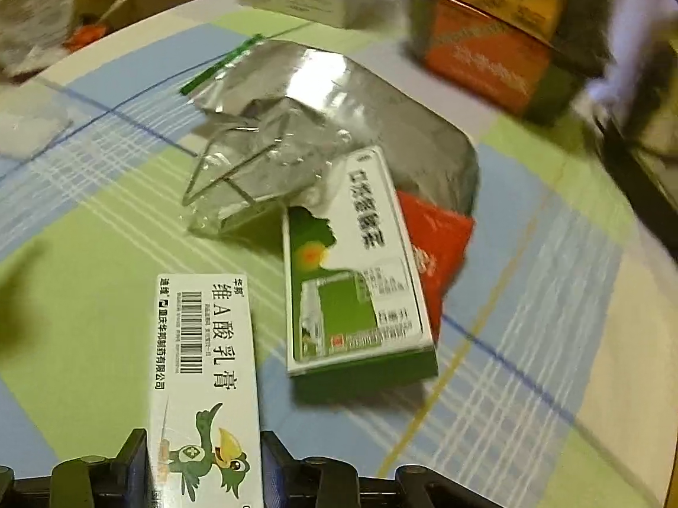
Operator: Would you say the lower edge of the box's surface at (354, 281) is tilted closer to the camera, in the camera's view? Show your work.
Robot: Normal (right, down, forward): x=-0.29, y=-0.60, z=-0.75
Result: Yes.
